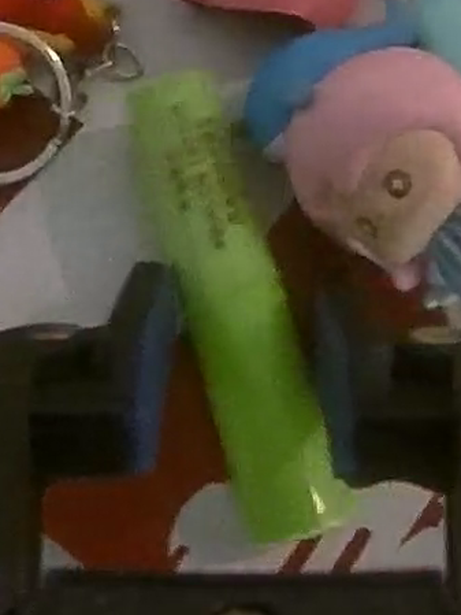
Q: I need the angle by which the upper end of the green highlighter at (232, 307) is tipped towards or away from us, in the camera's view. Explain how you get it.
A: Ends: upper (159, 75); lower (308, 536)
Axis, lower to upper (right, down, forward): (-0.27, -0.84, 0.48)
Result: Away by 30°.
